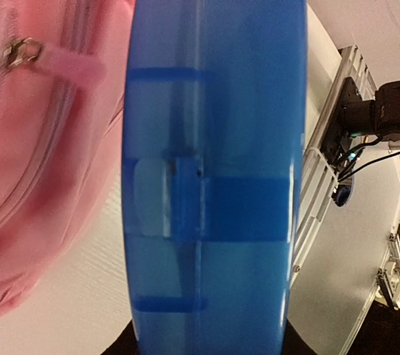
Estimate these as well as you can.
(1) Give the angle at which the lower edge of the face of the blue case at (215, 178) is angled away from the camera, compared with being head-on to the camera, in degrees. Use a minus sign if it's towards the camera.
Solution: 3
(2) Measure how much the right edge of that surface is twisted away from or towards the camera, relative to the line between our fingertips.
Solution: 1 degree away
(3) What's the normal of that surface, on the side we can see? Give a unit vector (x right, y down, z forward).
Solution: x=-0.04, y=0.05, z=-1.00
